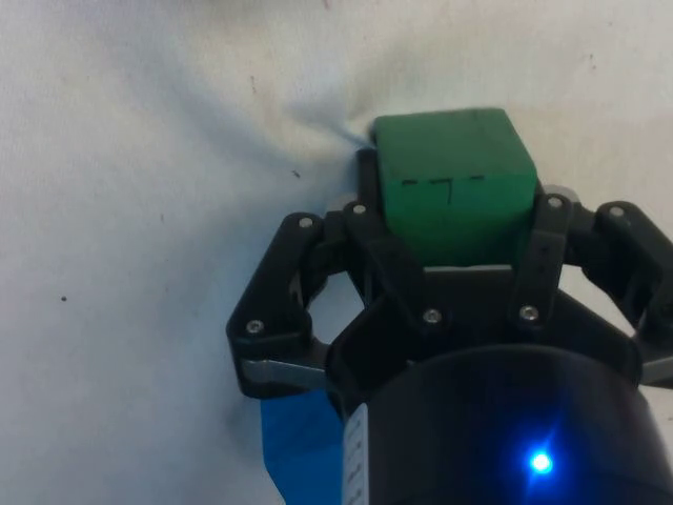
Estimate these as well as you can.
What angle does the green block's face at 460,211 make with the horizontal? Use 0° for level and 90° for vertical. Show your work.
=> Normal (right, down, forward): x=-0.11, y=0.59, z=-0.80
Up: x=0.13, y=0.57, z=-0.81
Result: 14°
